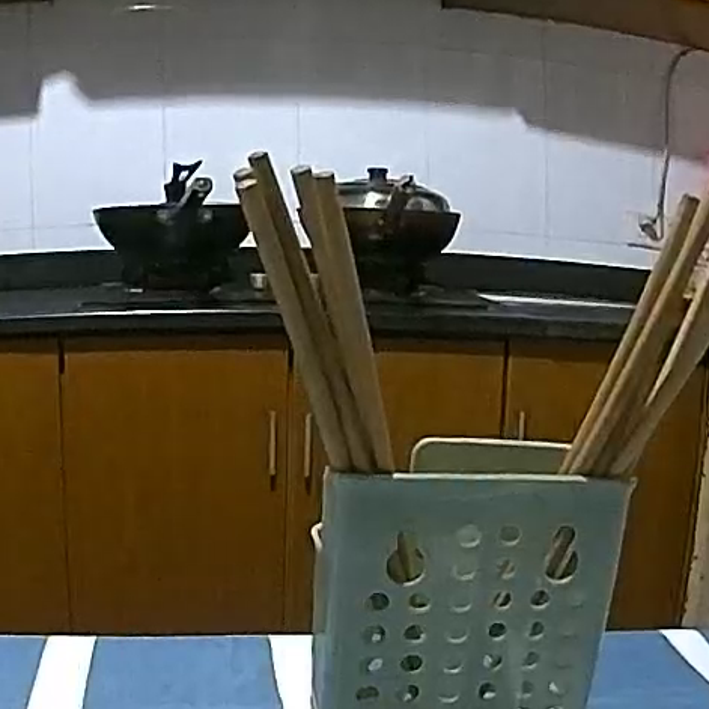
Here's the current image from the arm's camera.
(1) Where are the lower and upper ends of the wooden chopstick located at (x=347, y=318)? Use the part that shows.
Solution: (x=382, y=473) and (x=308, y=165)
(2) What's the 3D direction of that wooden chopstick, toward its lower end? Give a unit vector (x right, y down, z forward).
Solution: (0.19, 0.87, 0.46)
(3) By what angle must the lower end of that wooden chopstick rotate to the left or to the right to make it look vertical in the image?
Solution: turn it 13 degrees left
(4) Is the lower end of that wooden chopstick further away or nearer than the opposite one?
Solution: further away
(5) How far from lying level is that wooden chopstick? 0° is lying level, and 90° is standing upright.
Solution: 64 degrees
